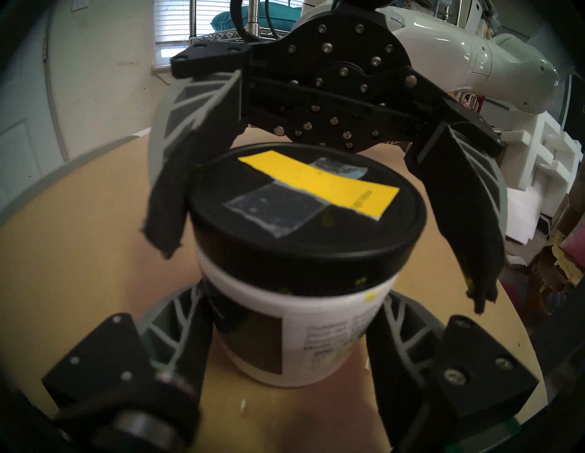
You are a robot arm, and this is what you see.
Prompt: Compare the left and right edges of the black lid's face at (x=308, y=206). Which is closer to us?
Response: left

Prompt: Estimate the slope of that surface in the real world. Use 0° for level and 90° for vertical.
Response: 4 degrees

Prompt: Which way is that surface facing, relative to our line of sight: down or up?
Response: up

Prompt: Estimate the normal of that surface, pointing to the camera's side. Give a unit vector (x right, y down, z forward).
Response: x=0.08, y=-0.74, z=-0.67

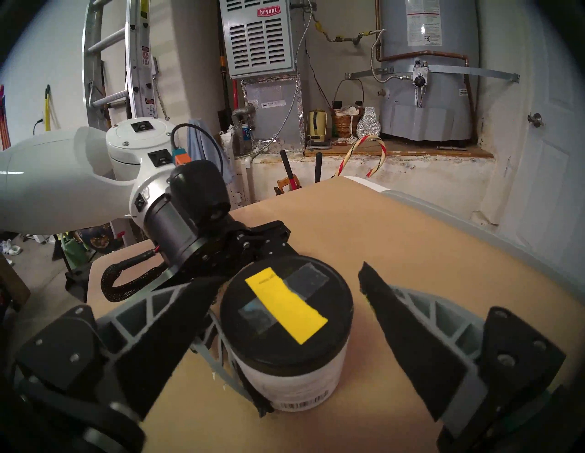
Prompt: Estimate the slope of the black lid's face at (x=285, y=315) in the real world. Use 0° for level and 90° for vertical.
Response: 5 degrees

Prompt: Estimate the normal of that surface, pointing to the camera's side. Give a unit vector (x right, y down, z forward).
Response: x=-0.06, y=-0.78, z=-0.62

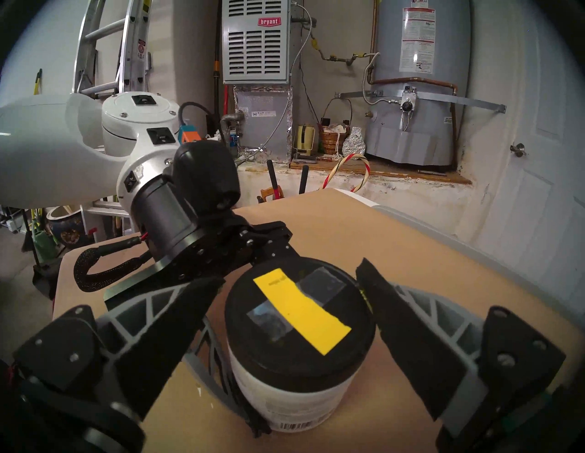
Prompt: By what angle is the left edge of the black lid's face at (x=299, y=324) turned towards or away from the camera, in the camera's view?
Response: towards by 7 degrees

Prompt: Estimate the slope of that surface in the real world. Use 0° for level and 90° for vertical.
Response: 6 degrees

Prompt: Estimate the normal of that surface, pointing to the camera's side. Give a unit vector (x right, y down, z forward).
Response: x=0.08, y=-0.80, z=-0.60

